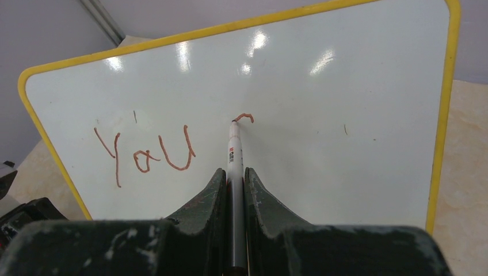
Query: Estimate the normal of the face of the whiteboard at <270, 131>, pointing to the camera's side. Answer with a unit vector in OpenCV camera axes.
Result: [-0.15, 0.41, -0.90]
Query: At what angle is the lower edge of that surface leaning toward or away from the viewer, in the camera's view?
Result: away from the viewer by 22 degrees
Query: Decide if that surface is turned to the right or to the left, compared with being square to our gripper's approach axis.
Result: to the left
